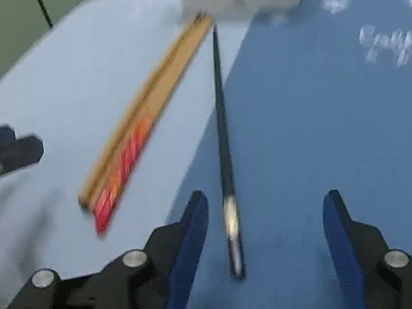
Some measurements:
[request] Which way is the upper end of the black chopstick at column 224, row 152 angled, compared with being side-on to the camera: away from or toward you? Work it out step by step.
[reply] Ends: upper column 214, row 24; lower column 239, row 278
Axis, lower to upper (right, down, forward): [-0.03, -0.75, 0.66]
Result: away from me
